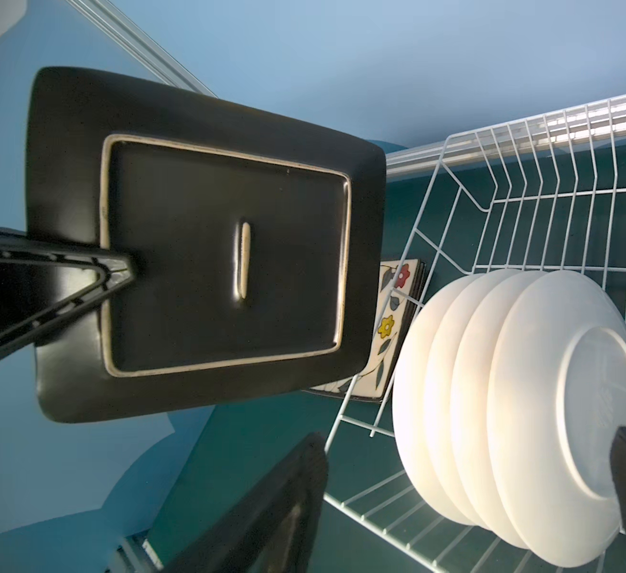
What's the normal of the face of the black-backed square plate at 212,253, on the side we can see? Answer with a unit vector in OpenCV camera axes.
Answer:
[0.11, 0.10, -0.99]
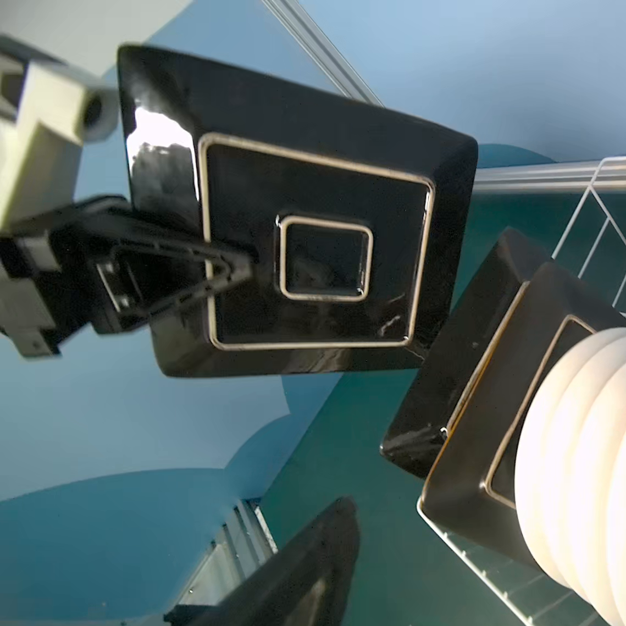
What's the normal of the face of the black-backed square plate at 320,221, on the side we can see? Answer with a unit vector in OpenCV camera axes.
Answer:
[-0.04, 0.40, -0.92]
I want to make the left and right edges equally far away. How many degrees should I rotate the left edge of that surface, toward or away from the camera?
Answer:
Turn it 2 degrees toward the camera.
